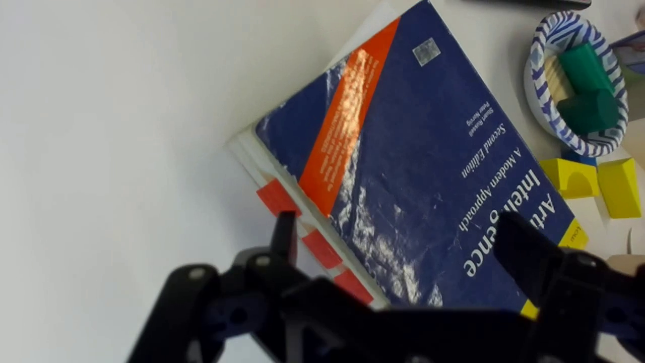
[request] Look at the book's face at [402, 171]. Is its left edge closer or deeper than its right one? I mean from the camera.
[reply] closer
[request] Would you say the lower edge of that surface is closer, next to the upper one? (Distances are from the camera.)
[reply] yep
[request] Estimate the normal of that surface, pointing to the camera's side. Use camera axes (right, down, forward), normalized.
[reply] [0.45, -0.16, -0.88]
